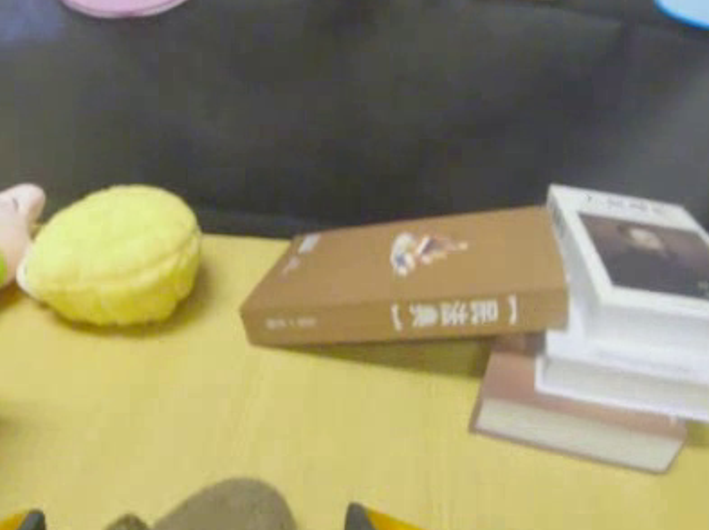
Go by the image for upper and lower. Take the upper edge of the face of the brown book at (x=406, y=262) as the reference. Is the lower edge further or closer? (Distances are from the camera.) closer
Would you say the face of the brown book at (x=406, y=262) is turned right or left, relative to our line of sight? left
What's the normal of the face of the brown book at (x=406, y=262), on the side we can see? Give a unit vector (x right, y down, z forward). (-0.21, -0.89, -0.40)
